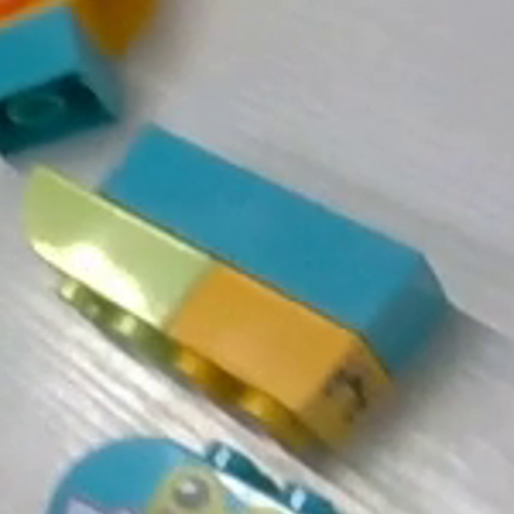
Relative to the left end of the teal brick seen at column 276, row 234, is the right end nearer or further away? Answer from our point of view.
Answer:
Nearer
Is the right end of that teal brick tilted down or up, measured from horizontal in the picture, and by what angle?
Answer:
Down by 28 degrees
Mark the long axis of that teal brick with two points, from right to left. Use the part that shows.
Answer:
column 443, row 323 and column 125, row 154
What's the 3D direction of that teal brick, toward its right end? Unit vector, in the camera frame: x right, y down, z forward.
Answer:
x=0.79, y=0.49, z=-0.37
